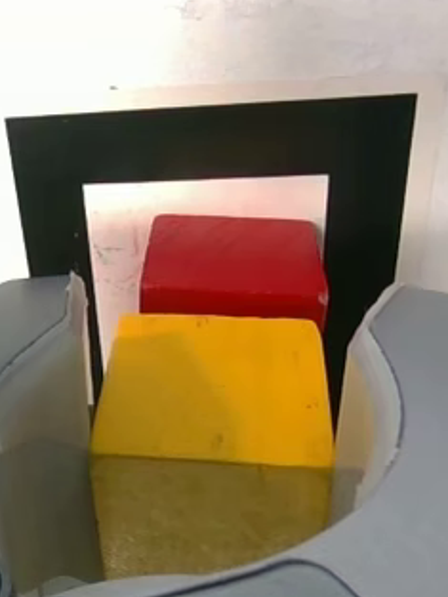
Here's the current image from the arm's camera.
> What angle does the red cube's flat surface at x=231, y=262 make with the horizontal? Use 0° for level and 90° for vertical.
88 degrees
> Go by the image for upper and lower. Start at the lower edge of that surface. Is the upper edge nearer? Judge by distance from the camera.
no
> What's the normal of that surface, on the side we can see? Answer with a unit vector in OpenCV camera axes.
[0.06, -0.86, -0.51]
